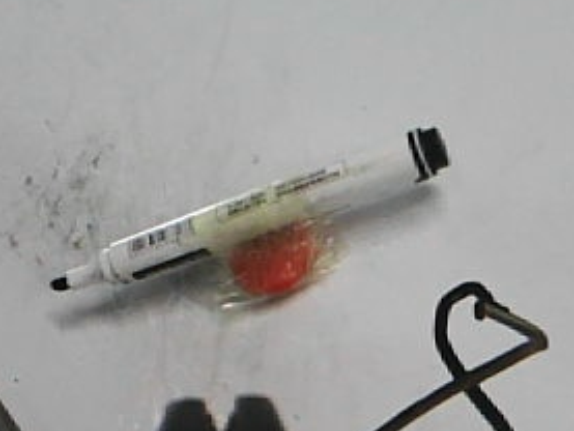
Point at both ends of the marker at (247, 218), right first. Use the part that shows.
(446, 151) and (50, 285)

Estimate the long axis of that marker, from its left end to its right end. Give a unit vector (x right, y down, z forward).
x=0.93, y=-0.31, z=-0.21

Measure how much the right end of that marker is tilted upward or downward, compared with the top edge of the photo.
19° up

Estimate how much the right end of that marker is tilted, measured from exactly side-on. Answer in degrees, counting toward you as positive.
15

